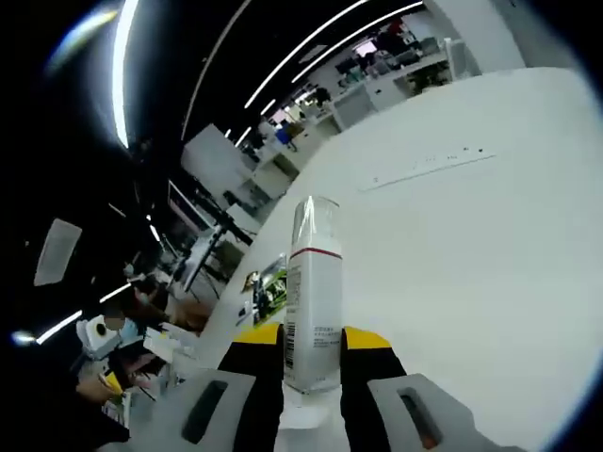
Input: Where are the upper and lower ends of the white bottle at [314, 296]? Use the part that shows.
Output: [317, 196] and [310, 394]
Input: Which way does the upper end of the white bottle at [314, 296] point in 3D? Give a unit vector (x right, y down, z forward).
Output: [0.06, -0.90, 0.44]
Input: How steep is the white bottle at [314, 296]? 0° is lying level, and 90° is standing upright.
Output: 20°
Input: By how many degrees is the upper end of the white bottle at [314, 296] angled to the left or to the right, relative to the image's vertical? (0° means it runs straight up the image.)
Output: right by 2°
